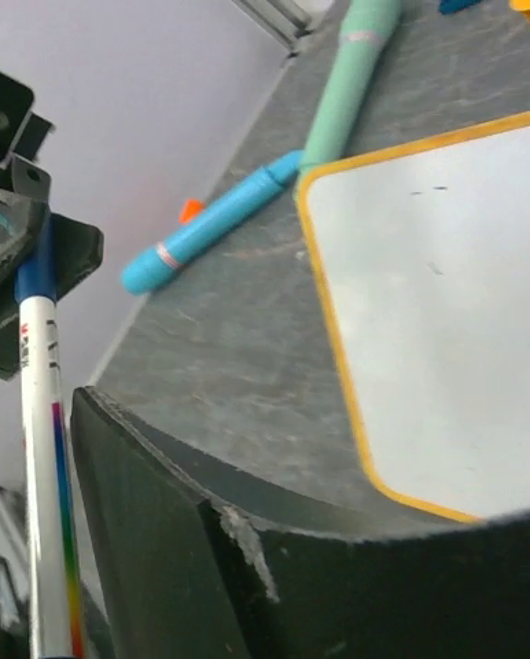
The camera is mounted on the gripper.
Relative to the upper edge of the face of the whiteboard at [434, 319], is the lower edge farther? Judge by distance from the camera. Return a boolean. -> true
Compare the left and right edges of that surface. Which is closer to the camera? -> right
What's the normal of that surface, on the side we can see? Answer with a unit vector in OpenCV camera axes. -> [-0.67, 0.35, -0.65]
